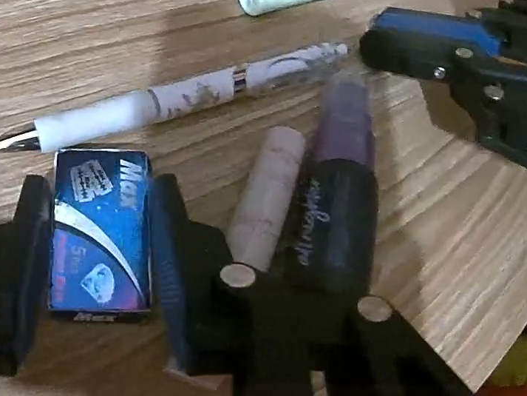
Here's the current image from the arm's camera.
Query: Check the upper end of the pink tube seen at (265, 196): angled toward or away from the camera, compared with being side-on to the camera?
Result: away
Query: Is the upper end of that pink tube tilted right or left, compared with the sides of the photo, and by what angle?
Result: right by 18°
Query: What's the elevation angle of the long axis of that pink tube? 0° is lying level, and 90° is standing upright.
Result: 2°
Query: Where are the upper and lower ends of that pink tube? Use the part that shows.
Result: (286, 126) and (241, 266)
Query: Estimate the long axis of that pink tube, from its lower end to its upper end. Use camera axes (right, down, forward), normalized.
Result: [0.25, -0.82, 0.52]
